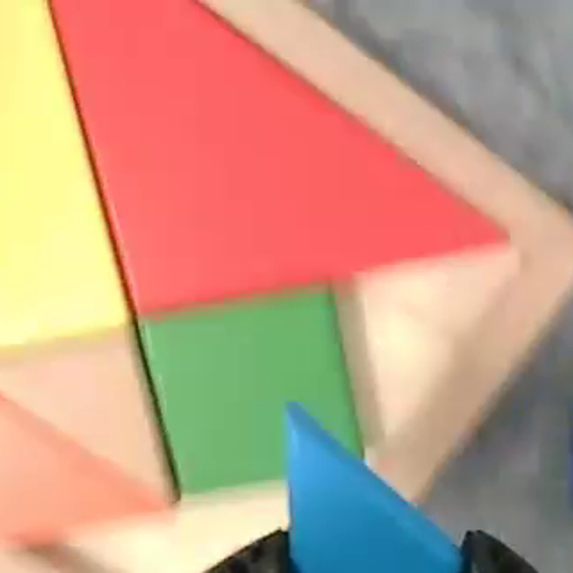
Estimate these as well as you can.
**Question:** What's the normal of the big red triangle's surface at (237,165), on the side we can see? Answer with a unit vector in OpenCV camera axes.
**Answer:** (-0.07, 0.08, -0.99)

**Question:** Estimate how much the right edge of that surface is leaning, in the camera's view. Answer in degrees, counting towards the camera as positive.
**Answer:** 7

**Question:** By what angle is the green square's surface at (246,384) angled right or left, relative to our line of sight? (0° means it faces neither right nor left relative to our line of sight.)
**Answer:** Left by 8°.

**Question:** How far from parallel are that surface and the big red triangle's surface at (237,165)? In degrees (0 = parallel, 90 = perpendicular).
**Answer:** 1°.

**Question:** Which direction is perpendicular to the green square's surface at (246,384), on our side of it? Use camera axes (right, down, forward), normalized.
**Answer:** (-0.09, 0.07, -0.99)

